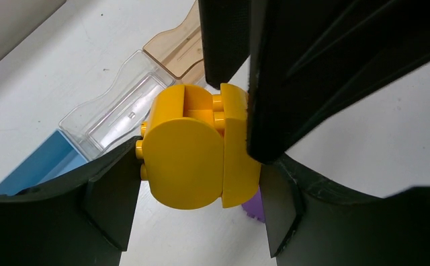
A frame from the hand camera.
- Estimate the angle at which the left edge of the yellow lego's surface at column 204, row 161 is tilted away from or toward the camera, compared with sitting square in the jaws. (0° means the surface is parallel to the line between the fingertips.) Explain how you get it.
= Normal (right, down, forward): (0.07, 0.58, -0.81)
Line between the fingertips: (1.00, 0.00, 0.01)
Result: toward by 4 degrees
